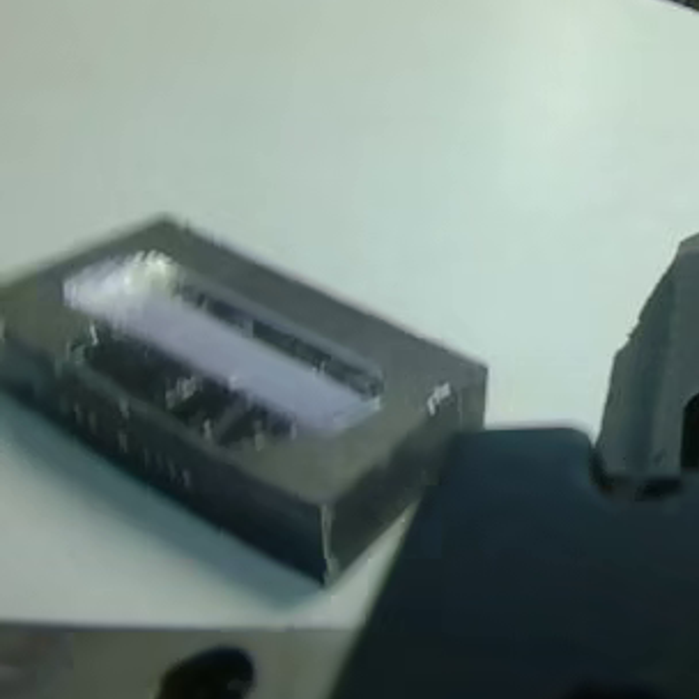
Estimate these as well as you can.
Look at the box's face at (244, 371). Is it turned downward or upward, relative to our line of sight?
up
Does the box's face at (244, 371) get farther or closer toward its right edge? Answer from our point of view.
closer
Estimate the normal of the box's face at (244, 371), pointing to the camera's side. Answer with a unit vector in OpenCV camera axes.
[-0.08, -0.75, -0.66]
